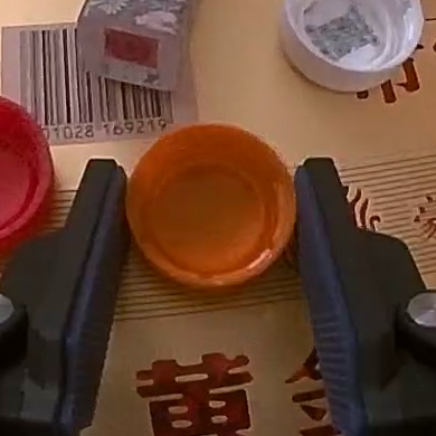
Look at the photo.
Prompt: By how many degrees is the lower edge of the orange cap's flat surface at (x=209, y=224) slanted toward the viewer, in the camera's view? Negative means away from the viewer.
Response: -5

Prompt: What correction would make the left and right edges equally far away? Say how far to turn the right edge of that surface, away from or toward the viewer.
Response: Turn it toward the viewer by 1 deg

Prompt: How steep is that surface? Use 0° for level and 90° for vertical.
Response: 23 deg

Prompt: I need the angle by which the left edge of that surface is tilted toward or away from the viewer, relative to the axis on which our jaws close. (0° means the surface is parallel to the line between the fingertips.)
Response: Toward by 1 deg

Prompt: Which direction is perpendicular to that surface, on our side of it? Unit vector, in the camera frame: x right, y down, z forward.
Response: [0.04, 0.08, -1.00]

